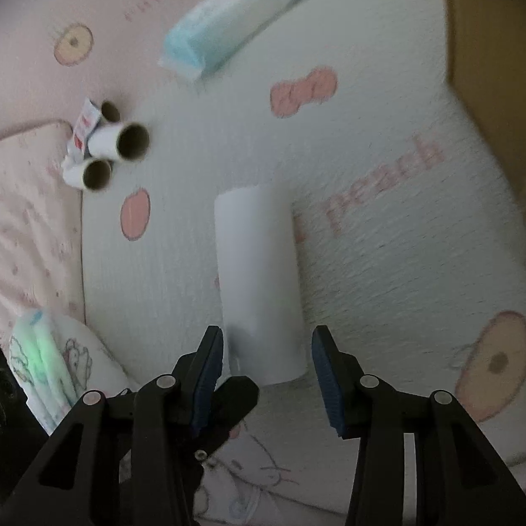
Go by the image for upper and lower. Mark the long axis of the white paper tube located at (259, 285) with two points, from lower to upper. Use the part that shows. (267, 385) and (251, 186)
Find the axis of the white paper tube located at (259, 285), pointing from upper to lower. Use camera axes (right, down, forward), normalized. [0.08, 0.99, -0.07]
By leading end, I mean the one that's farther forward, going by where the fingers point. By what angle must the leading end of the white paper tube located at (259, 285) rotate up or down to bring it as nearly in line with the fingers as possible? turn it 72 degrees down
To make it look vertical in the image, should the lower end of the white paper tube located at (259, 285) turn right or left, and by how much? turn it 5 degrees left
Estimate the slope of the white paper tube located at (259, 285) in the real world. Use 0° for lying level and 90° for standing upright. 1 degree
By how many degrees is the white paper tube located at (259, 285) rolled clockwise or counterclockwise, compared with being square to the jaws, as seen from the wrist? 5 degrees counterclockwise
